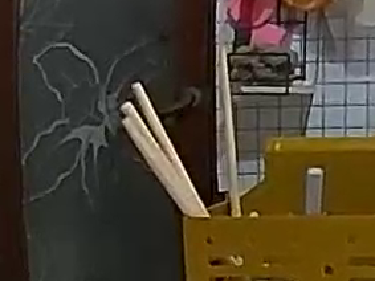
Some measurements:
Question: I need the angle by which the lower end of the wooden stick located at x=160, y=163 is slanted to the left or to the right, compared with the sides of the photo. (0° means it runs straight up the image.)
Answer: right by 36°

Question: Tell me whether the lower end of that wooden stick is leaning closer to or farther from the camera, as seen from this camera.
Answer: farther

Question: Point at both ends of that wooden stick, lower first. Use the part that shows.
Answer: x=201, y=220 and x=120, y=107

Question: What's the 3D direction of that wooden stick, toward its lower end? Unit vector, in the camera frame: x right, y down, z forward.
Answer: x=0.55, y=0.78, z=0.31

